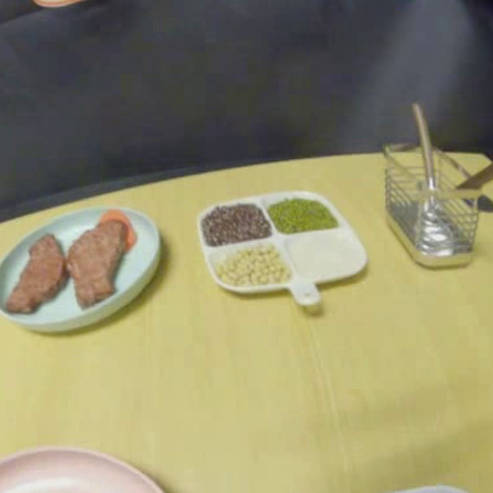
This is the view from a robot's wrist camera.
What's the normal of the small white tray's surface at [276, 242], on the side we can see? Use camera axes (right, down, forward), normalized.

(-0.10, -0.77, -0.63)

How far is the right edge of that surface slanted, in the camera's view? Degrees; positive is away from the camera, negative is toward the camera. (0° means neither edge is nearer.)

-4

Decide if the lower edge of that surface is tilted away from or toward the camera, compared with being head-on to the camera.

toward

